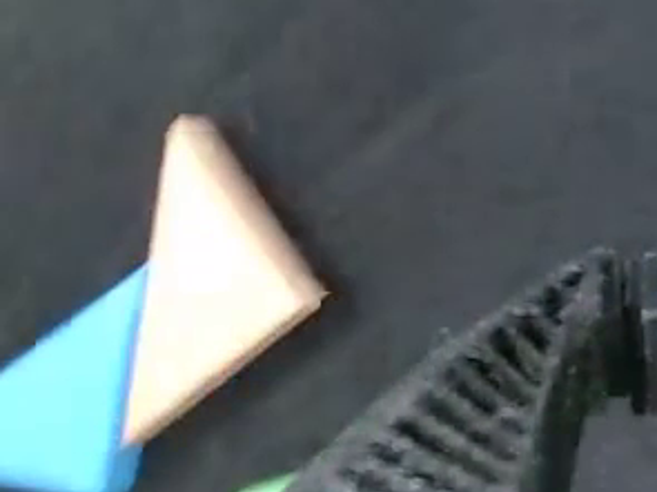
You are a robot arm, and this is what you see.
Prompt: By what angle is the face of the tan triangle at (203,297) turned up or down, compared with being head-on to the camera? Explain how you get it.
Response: Normal (right, down, forward): x=-0.41, y=0.04, z=-0.91
Result: 5 degrees down.

